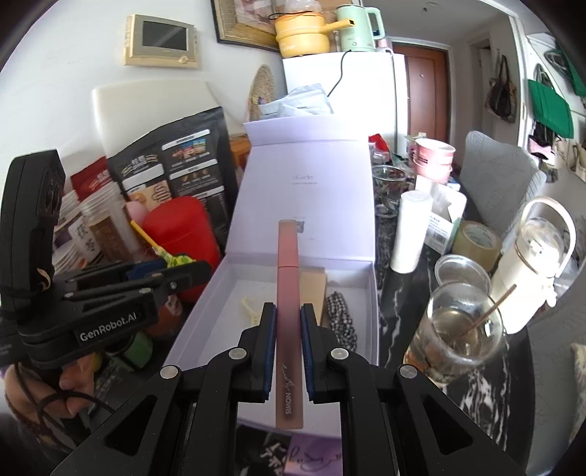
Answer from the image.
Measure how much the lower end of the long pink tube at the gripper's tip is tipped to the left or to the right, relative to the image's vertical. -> 0°.
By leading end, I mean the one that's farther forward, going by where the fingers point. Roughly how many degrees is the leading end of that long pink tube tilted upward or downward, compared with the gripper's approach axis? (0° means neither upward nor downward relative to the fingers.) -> Upward by 37°.
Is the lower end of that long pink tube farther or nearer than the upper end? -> Nearer.
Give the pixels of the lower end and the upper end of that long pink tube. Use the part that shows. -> (289, 429) and (288, 220)
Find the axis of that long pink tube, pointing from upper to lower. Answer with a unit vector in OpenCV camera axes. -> x=0.02, y=0.76, z=-0.65
